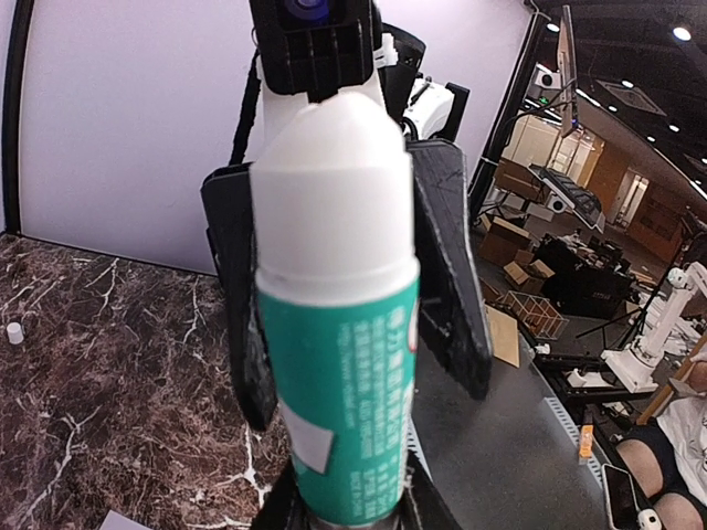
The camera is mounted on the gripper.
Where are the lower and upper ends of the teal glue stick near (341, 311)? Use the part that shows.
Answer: (348, 528) and (336, 93)
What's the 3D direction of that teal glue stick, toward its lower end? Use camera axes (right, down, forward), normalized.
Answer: (0.02, 0.95, 0.30)
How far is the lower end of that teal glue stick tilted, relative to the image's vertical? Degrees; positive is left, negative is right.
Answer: -2
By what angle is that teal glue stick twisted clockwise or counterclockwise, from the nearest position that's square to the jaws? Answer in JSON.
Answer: {"direction": "none", "degrees": 0}
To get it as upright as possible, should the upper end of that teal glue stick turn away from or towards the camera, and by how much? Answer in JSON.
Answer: {"turn": "towards", "degrees": 5}
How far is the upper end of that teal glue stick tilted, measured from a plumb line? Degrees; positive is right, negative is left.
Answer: -20
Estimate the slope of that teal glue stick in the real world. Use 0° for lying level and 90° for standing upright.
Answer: 70 degrees.
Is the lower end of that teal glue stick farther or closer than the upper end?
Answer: Farther.
